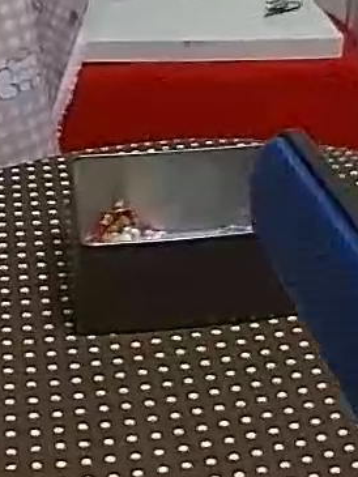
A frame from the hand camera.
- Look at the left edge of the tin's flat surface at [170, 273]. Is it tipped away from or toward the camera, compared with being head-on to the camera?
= toward
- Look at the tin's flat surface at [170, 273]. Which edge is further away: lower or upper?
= lower
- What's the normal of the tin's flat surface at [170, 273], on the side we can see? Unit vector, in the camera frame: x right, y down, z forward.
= x=0.18, y=0.60, z=-0.78
